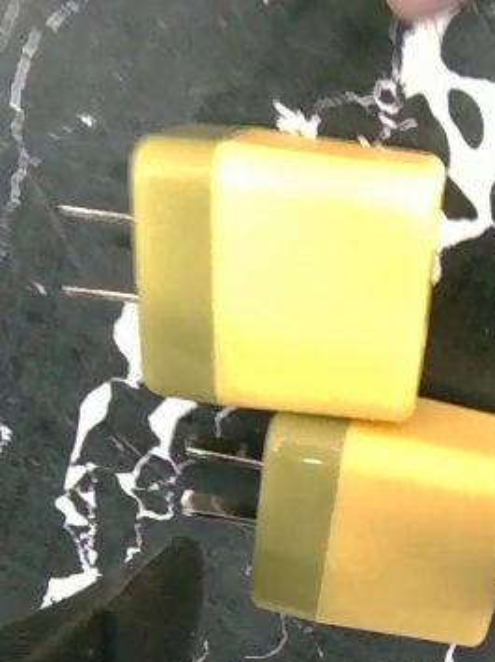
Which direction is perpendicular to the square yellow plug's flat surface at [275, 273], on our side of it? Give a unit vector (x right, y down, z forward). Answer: x=-0.24, y=0.33, z=-0.91
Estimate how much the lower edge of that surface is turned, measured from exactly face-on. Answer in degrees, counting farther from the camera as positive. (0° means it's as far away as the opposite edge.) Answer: 16
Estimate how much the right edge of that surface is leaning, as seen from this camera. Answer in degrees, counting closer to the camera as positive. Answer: 12
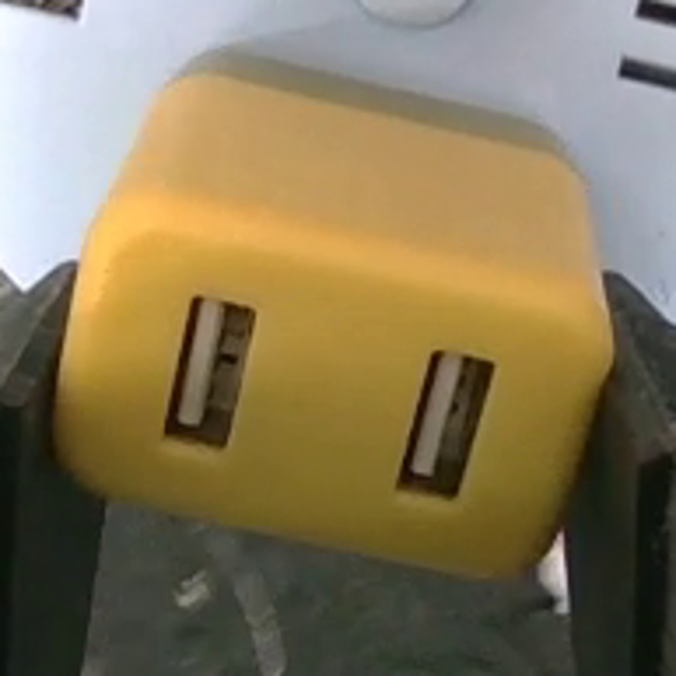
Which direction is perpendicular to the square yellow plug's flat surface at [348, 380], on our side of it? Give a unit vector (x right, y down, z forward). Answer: x=-0.05, y=0.39, z=-0.92
